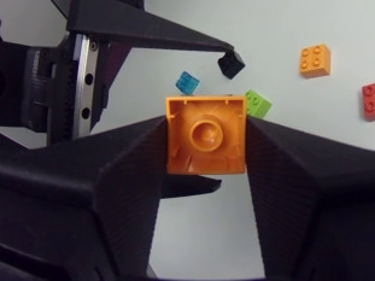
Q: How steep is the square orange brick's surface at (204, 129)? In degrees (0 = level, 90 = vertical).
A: 58 deg
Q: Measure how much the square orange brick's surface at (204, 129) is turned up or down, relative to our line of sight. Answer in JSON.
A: {"direction": "down", "degrees": 9}
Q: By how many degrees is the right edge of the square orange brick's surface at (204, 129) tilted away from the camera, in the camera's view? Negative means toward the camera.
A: 3
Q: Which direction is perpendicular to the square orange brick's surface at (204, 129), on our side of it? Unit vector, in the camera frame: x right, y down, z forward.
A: [-0.01, 0.20, -0.98]
